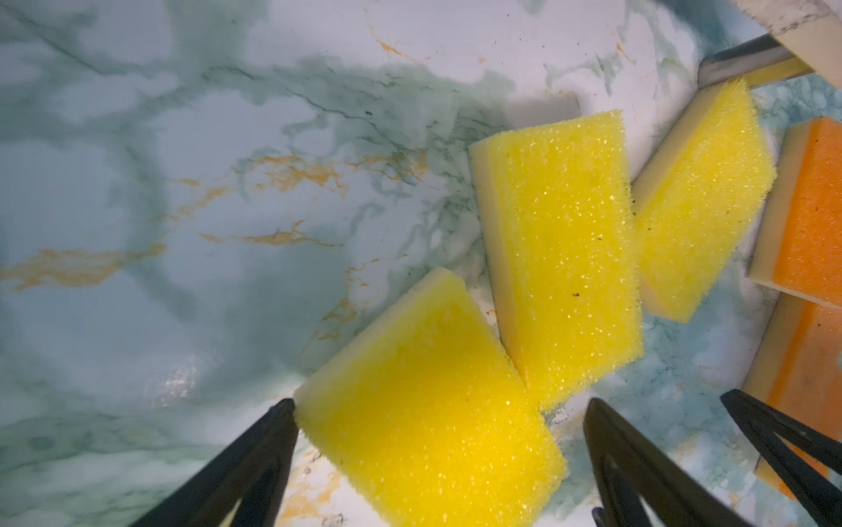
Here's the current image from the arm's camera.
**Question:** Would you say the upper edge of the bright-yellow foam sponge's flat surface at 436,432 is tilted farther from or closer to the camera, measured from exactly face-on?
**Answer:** Closer.

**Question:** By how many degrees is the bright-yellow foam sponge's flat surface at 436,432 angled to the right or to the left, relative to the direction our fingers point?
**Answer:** Right by 24 deg.

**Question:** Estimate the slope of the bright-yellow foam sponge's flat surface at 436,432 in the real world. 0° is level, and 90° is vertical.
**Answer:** 2 deg.

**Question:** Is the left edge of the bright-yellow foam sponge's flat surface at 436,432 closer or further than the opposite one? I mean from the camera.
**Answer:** Closer.

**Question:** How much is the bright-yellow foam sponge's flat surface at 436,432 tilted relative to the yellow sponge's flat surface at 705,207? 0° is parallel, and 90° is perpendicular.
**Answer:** 3 deg.

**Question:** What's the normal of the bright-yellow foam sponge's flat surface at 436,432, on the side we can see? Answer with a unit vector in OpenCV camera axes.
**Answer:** [0.33, 0.14, -0.93]

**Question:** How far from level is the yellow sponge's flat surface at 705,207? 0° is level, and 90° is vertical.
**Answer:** 1 deg.

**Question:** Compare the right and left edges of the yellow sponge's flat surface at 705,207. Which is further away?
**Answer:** Right.

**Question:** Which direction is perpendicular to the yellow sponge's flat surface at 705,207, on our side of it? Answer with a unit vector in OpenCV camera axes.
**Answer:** [0.29, 0.17, -0.94]

